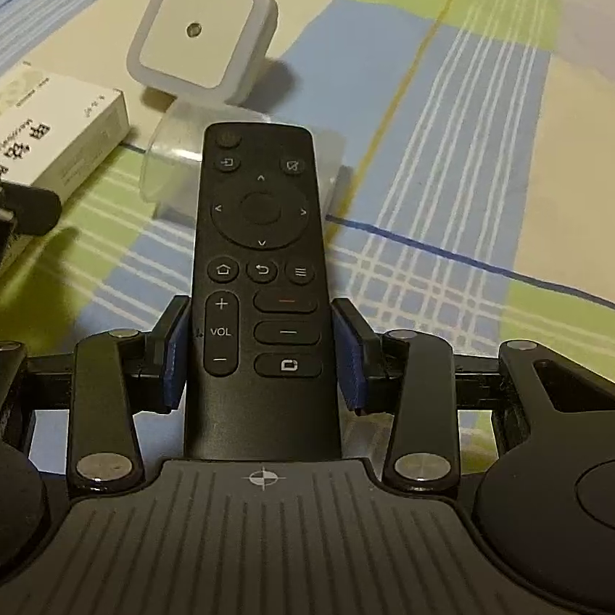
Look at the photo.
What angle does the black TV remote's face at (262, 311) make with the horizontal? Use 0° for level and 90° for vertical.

6 degrees

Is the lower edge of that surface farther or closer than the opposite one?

Closer

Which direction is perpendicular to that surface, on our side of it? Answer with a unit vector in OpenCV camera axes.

[0.08, -0.38, -0.92]

